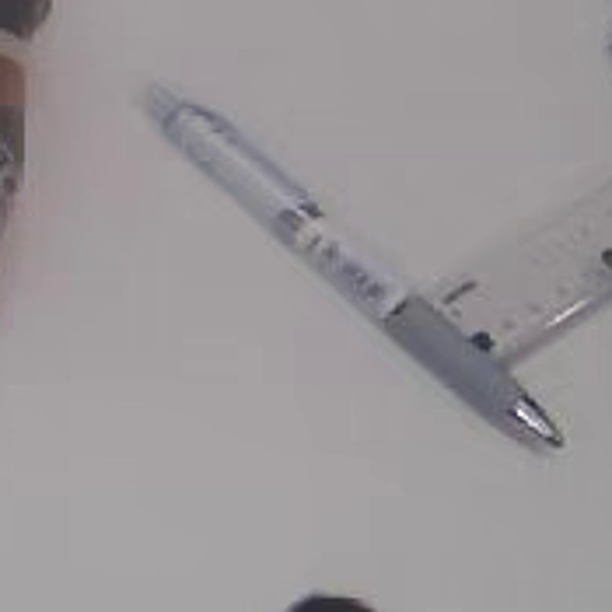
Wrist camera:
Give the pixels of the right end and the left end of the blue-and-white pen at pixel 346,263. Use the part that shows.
555,448 and 151,90
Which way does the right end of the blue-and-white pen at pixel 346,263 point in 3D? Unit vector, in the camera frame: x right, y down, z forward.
x=0.73, y=0.68, z=-0.05
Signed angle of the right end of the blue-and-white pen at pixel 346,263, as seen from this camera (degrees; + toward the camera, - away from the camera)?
3
